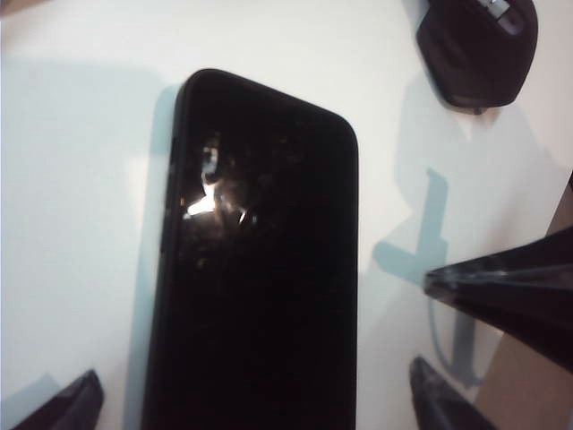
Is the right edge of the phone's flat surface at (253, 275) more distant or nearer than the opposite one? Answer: More distant
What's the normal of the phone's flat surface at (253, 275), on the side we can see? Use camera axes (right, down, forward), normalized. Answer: [0.58, -0.13, -0.80]
